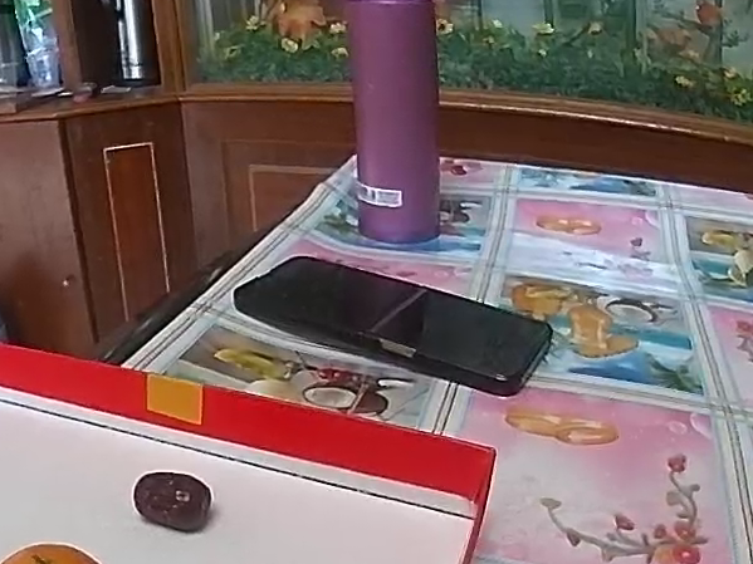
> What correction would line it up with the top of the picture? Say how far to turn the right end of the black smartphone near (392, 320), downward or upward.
turn it 17 degrees up
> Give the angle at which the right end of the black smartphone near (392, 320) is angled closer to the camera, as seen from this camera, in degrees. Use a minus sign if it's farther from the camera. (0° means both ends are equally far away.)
23
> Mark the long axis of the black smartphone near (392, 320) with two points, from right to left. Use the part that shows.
(543, 367) and (237, 276)
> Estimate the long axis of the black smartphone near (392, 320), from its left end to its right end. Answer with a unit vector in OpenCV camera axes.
(0.89, 0.23, -0.40)
